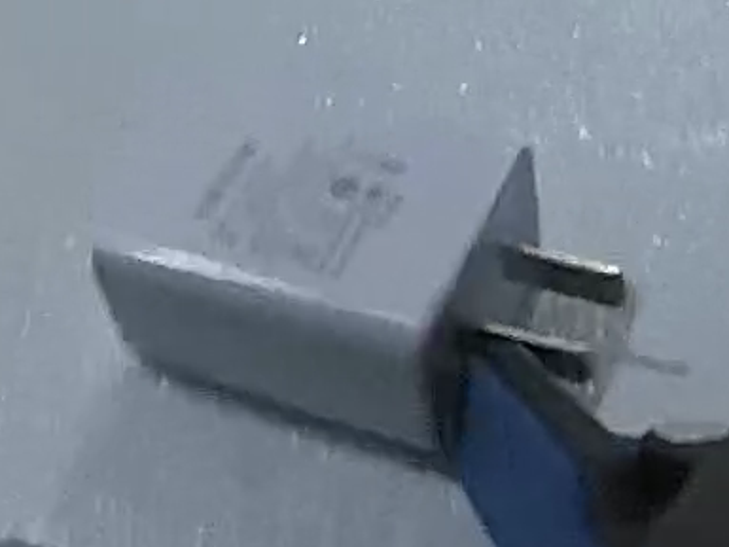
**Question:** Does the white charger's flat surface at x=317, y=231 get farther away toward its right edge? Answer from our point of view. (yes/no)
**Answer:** No.

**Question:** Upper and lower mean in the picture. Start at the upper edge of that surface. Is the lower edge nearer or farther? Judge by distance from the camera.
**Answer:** Nearer.

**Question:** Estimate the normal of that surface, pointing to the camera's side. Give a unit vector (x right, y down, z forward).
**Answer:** x=-0.15, y=-0.62, z=-0.77

